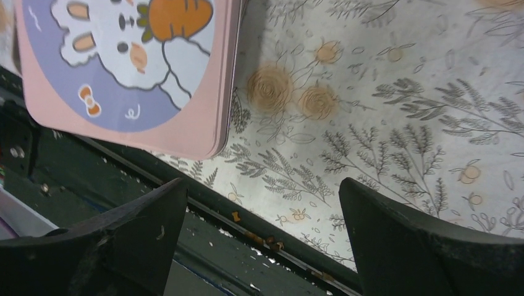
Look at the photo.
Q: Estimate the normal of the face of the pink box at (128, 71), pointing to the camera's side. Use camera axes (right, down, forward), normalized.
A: x=-0.29, y=0.19, z=-0.94
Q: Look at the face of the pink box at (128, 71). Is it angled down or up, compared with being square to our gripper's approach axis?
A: up
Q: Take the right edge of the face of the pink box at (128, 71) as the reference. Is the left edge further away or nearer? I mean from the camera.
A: further away
